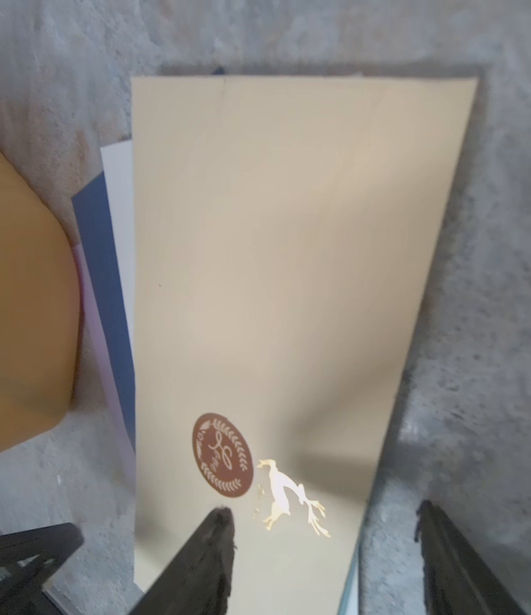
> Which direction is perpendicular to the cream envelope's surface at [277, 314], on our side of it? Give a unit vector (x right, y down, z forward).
(-0.64, 0.18, -0.74)
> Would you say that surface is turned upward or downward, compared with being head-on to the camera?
Down.
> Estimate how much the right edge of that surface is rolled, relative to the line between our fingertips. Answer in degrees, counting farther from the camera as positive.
-30
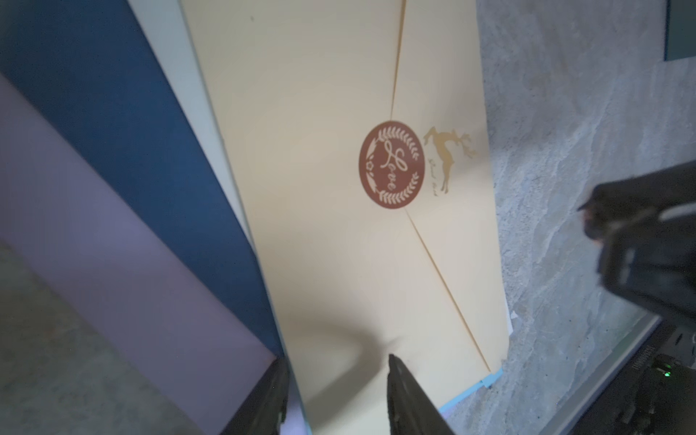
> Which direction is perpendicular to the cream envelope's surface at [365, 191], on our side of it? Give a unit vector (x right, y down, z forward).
(0.43, 0.10, -0.90)
